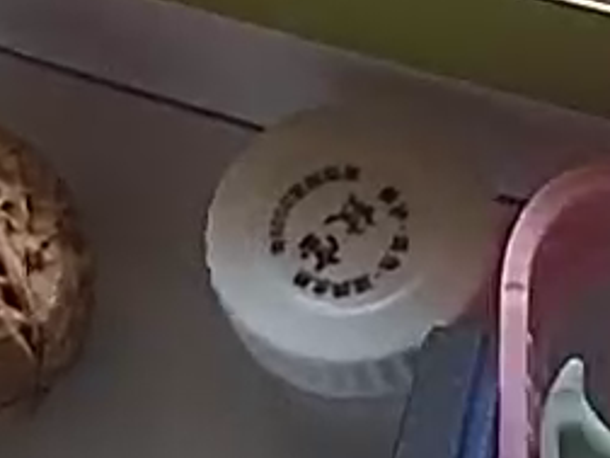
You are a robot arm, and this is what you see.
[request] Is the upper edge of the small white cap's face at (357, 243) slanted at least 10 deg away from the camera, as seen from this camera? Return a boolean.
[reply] True
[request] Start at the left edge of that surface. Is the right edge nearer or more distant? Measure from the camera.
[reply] Nearer.
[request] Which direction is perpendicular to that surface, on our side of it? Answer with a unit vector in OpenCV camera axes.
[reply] (-0.19, -0.43, -0.88)
